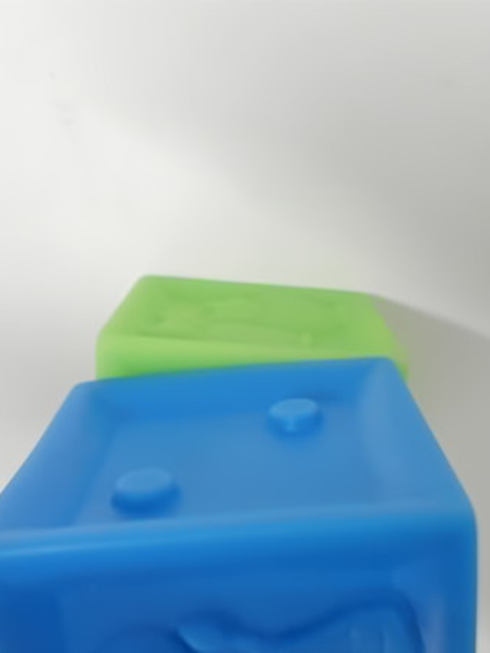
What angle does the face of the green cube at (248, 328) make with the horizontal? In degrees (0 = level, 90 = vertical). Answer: 88°
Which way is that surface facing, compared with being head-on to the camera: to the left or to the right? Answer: right
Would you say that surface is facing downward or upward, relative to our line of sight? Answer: up
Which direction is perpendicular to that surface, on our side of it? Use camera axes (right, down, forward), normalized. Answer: x=0.08, y=-0.96, z=-0.28
